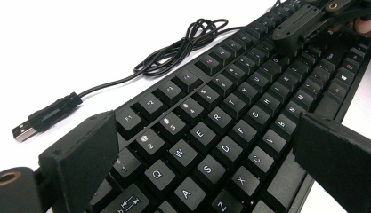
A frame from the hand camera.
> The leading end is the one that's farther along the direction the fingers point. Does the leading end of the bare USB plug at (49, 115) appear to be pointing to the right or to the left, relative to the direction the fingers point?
right
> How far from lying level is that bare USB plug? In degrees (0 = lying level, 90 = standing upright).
5 degrees
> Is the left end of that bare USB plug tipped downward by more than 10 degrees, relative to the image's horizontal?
yes
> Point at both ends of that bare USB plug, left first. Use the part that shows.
(14, 137) and (79, 96)
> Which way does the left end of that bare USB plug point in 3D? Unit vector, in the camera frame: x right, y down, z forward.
(-0.68, 0.60, -0.42)
